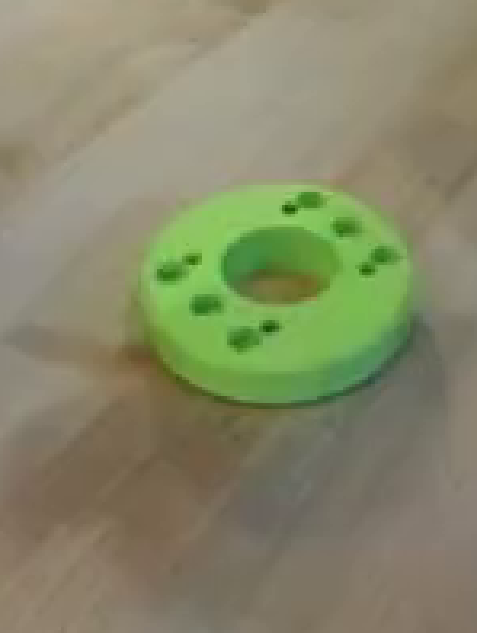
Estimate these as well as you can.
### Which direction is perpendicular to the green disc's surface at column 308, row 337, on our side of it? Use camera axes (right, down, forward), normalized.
x=-0.04, y=-0.69, z=-0.72

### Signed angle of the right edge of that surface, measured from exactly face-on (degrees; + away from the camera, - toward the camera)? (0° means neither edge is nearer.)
0

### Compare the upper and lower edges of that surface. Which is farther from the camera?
the upper edge

